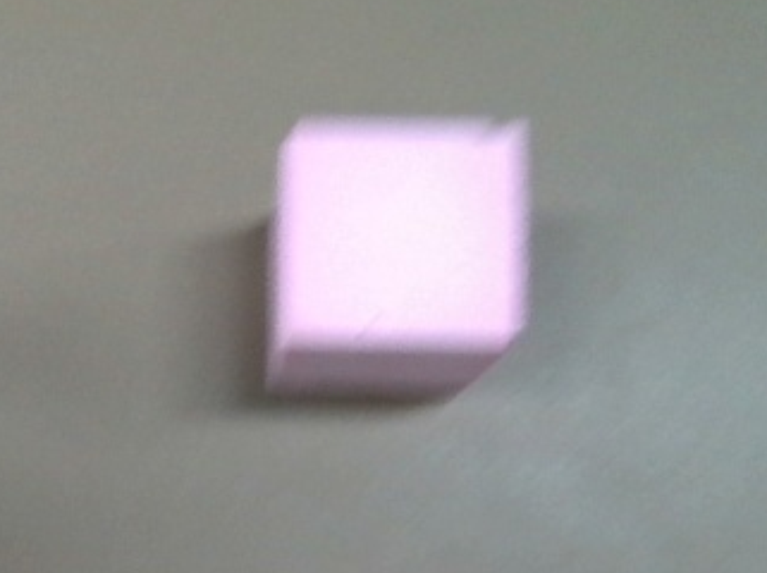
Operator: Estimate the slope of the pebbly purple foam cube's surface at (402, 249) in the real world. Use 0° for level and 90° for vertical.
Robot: 1 degree.
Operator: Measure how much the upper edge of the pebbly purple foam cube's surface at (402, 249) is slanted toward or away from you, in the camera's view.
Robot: Away by 22 degrees.
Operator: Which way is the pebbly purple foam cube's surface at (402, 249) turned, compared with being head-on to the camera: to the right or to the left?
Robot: Right.
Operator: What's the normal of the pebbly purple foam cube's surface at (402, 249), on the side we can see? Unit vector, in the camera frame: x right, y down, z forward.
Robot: x=0.15, y=-0.34, z=-0.93
